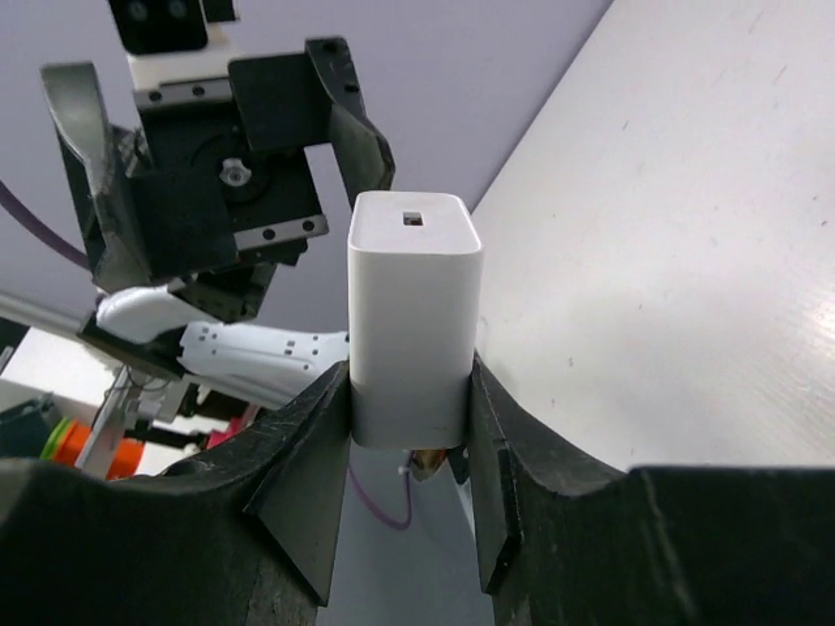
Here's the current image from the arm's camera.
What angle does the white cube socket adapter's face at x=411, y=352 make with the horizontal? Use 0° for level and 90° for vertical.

81°

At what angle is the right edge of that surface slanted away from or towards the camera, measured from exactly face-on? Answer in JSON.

{"direction": "away", "degrees": 2}

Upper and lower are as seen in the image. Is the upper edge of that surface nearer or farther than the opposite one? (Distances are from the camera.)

nearer

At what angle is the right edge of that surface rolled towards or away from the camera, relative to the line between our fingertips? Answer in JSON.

{"direction": "away", "degrees": 4}

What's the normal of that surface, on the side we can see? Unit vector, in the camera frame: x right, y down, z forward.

(0.04, 0.43, -0.90)

